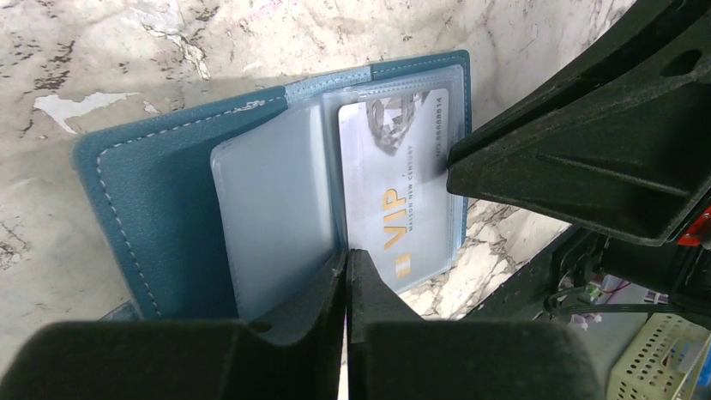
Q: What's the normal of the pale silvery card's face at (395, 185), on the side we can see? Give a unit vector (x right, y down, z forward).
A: x=0.53, y=0.29, z=-0.80
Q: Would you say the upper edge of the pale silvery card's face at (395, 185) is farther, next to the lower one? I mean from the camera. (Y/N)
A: N
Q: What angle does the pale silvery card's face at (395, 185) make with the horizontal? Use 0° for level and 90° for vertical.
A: 5 deg
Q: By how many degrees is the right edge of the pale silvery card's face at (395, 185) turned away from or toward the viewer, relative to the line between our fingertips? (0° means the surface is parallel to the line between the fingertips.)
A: away by 33 deg
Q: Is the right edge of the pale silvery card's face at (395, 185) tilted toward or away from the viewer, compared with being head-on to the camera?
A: away
